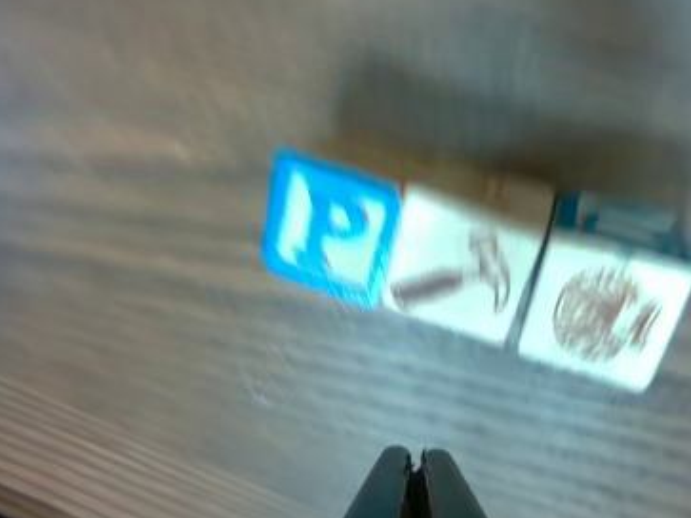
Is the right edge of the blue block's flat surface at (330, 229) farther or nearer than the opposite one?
Nearer.
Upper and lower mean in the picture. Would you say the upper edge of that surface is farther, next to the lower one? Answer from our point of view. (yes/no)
No.
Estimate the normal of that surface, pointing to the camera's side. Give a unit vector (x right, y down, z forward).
(-0.35, 0.39, -0.85)
